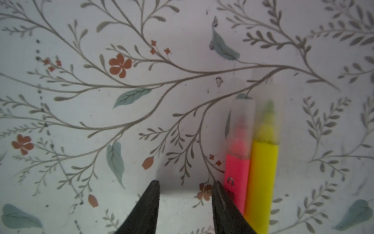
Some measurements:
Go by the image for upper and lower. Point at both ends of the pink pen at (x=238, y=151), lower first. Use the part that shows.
(x=232, y=210) and (x=243, y=99)
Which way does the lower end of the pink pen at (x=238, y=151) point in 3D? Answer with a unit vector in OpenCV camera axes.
x=-0.18, y=0.97, z=-0.17
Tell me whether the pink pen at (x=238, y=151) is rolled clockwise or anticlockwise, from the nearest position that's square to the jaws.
Clockwise.
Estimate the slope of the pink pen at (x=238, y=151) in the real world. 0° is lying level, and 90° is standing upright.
15 degrees.
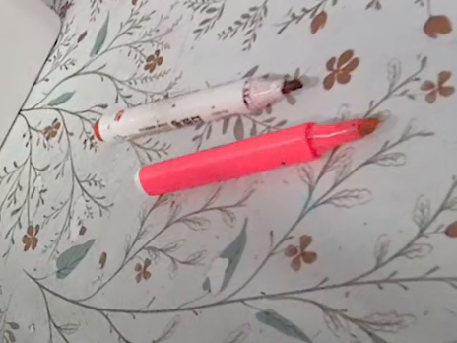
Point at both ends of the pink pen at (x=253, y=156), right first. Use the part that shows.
(x=381, y=125) and (x=138, y=184)
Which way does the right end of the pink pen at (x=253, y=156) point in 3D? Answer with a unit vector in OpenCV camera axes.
x=0.82, y=-0.17, z=-0.55
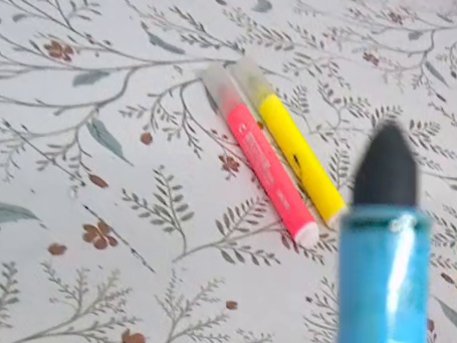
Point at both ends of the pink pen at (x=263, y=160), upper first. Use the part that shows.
(x=209, y=66) and (x=312, y=244)
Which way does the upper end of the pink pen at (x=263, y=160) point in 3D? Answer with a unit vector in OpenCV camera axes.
x=-0.40, y=-0.65, z=0.65
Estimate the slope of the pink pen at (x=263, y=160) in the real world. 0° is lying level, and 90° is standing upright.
1 degree.
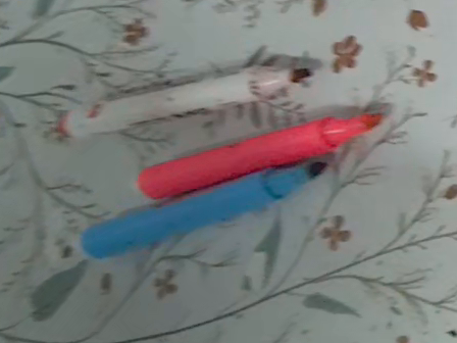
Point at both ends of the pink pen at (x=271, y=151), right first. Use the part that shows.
(x=381, y=119) and (x=138, y=189)
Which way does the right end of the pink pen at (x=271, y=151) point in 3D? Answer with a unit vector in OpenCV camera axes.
x=0.72, y=-0.19, z=-0.67
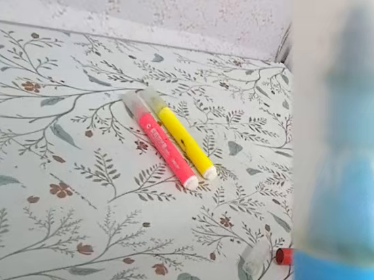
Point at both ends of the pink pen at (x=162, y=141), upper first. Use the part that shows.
(x=127, y=92) and (x=194, y=187)
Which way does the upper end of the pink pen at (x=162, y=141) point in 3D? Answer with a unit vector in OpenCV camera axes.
x=-0.46, y=-0.62, z=0.64
